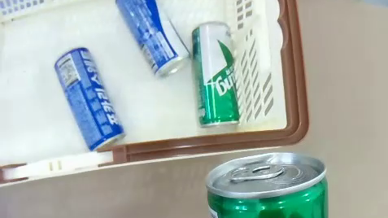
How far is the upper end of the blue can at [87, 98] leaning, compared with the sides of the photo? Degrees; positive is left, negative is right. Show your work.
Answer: Ends: upper [69, 51]; lower [108, 145]
Result: 23
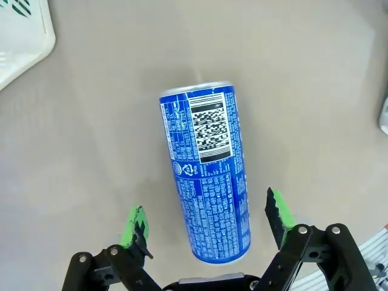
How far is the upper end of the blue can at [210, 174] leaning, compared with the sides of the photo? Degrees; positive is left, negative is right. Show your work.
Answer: Ends: upper [194, 84]; lower [225, 264]
Result: 10
